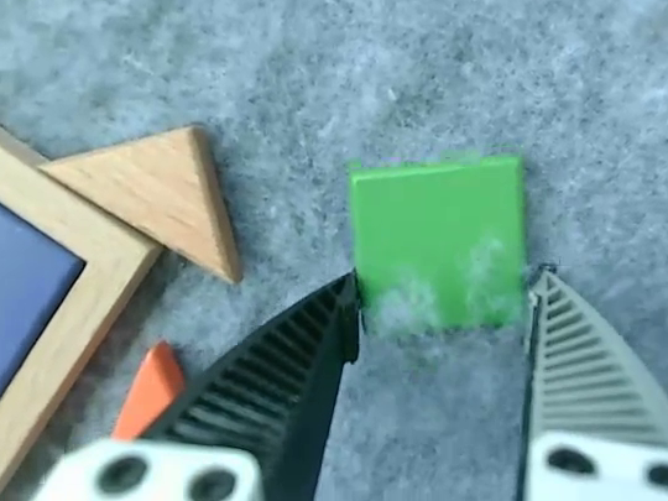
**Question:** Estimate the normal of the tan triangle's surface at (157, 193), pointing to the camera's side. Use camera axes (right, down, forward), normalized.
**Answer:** x=-0.16, y=0.27, z=-0.95

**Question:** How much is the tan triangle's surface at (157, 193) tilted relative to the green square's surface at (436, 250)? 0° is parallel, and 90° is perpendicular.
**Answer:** 2°

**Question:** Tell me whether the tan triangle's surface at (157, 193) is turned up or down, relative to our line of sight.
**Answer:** down

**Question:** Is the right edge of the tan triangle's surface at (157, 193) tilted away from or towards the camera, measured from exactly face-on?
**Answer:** towards the camera

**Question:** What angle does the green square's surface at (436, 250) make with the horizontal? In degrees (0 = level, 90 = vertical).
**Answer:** 1°

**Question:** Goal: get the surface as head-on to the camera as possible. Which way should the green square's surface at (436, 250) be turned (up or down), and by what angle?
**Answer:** turn it 15° up

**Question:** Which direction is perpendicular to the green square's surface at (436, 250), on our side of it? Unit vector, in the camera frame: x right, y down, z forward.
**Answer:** x=-0.12, y=0.27, z=-0.96

